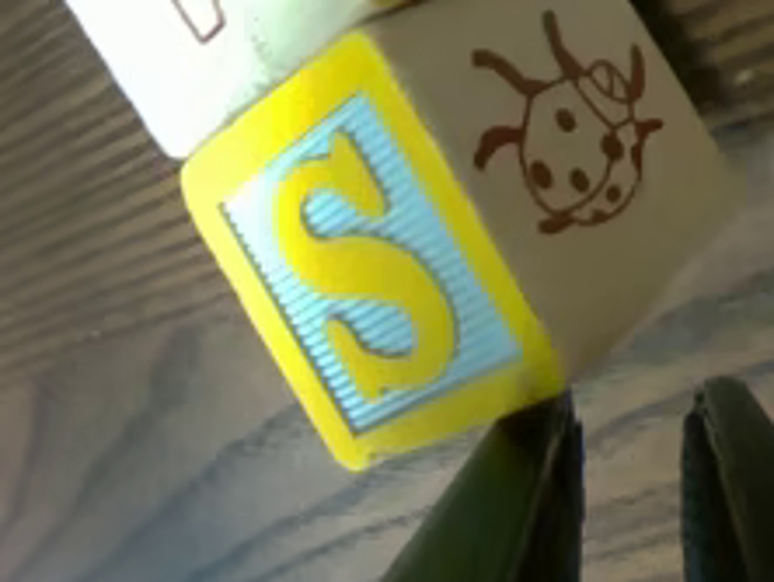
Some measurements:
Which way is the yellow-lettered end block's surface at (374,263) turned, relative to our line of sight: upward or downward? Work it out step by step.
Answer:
Normal (right, down, forward): (-0.59, 0.45, -0.67)
Result: down
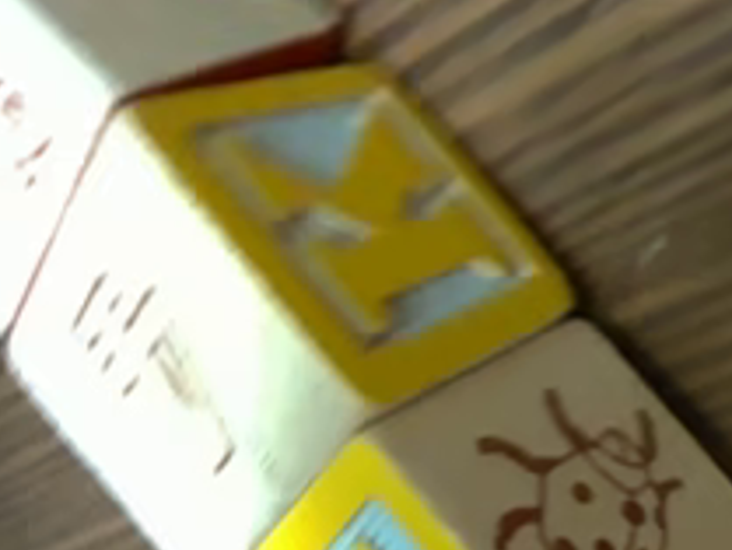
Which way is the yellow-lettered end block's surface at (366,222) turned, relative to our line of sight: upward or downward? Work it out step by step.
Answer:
Normal (right, down, forward): (0.38, -0.55, -0.74)
Result: up
